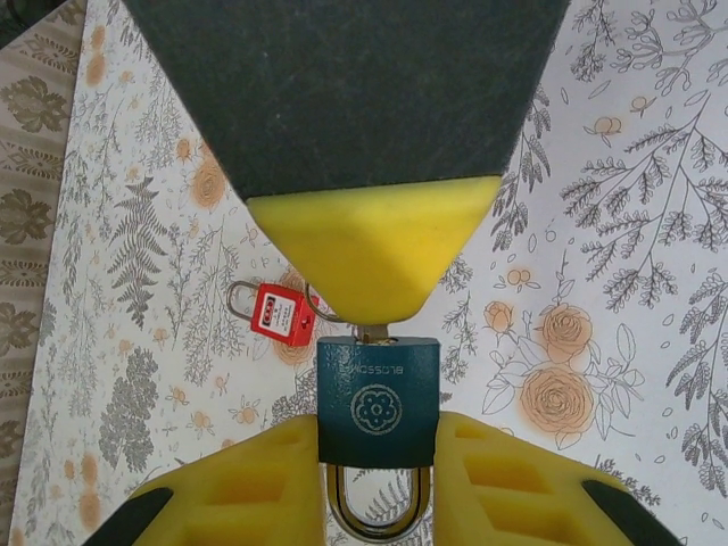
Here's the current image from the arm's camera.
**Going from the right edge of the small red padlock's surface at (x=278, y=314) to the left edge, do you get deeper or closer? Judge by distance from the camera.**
Deeper.

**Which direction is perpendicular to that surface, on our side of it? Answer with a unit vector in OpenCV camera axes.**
(-0.48, -0.08, -0.88)

